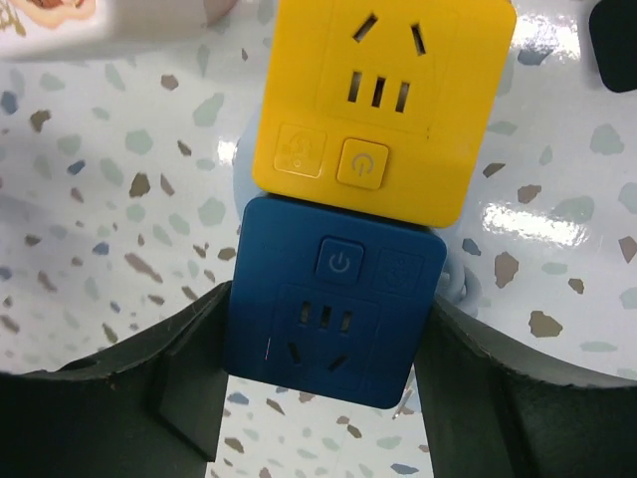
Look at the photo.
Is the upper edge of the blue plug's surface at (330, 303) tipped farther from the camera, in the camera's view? No
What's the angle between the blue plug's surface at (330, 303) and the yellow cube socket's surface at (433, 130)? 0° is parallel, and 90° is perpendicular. 1 deg
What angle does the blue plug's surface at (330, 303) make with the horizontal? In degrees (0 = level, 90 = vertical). 16 deg
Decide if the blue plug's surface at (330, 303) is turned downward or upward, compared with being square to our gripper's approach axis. Upward
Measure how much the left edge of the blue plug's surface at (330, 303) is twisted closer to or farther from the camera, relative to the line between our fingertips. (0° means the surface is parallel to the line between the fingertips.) Farther from the camera by 4 deg
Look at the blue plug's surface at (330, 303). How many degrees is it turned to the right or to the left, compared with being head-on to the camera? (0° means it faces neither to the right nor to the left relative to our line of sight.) To the left by 3 deg
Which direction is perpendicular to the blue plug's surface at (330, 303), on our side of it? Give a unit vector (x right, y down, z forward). [-0.08, 0.22, -0.97]
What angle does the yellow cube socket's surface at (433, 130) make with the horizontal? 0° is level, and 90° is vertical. 17 deg
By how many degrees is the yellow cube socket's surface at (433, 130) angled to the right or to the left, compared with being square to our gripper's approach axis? To the left by 3 deg
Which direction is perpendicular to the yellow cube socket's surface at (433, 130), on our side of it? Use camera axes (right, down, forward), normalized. [-0.06, 0.22, -0.97]
